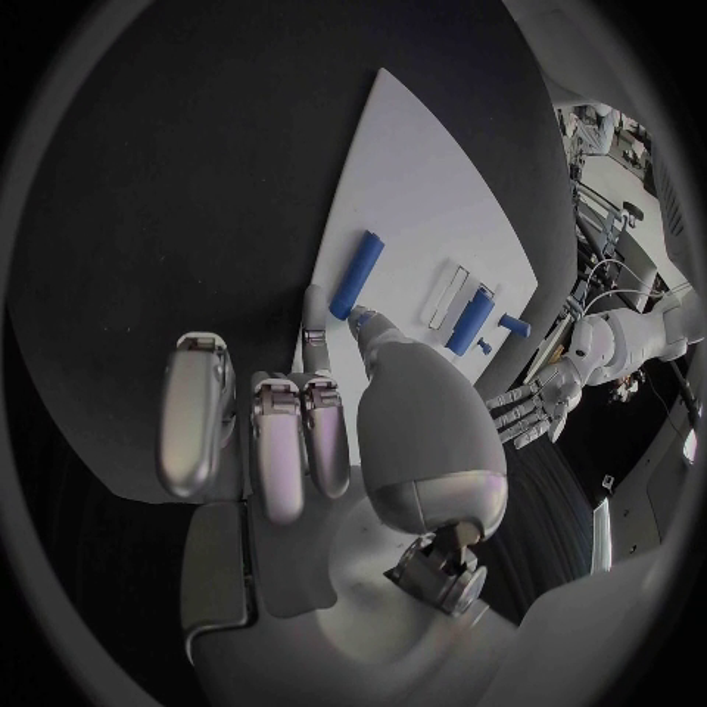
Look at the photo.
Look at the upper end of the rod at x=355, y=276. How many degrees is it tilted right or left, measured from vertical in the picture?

Right by 28°.

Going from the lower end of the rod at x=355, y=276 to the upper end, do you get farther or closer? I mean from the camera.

Closer.

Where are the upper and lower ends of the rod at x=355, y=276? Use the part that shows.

x=377, y=236 and x=335, y=316

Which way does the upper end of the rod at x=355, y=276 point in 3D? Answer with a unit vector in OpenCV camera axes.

[0.52, -0.67, -0.54]

